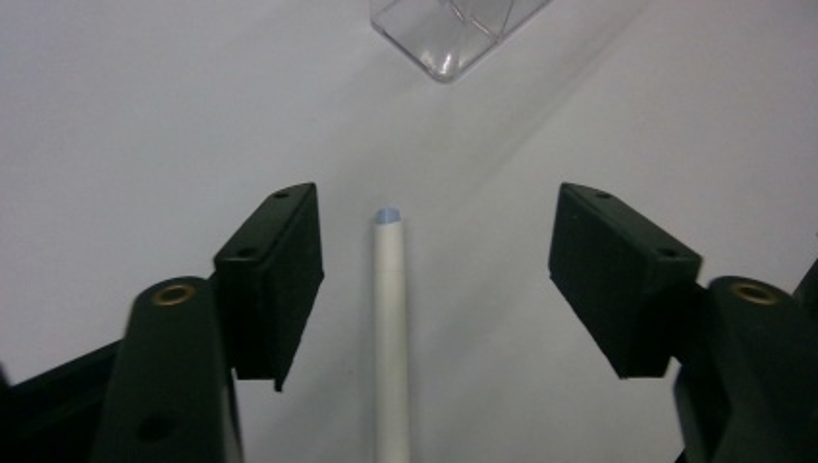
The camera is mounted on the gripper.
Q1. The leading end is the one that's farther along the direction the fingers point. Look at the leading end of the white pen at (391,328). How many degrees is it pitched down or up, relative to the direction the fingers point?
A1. 54° up

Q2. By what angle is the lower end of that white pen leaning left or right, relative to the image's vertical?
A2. 1° right

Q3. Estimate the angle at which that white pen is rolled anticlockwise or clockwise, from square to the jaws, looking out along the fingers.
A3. 3° anticlockwise

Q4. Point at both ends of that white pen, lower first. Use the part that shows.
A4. (394,462) and (388,209)

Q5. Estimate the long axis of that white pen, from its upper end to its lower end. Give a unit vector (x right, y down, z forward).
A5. (0.04, 0.95, -0.30)

